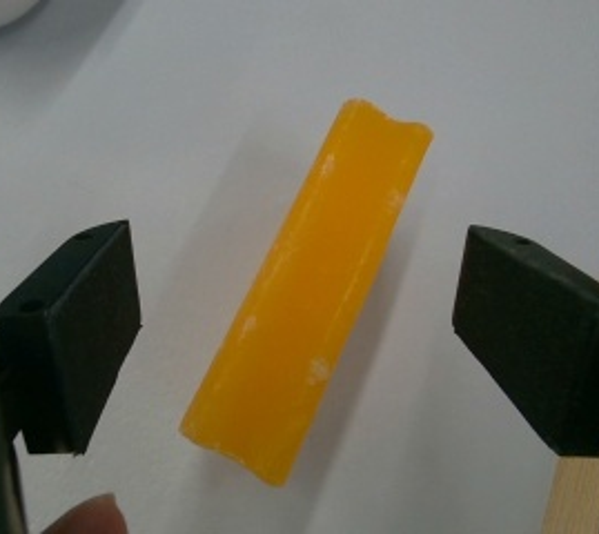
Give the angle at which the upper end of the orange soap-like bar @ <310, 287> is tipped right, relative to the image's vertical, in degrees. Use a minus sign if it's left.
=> 24
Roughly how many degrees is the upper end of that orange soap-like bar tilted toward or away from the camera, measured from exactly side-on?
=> 19° away from the camera
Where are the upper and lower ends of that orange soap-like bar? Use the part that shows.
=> <390, 111> and <230, 463>
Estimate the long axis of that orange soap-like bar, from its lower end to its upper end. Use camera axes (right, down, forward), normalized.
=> (0.40, -0.86, 0.31)
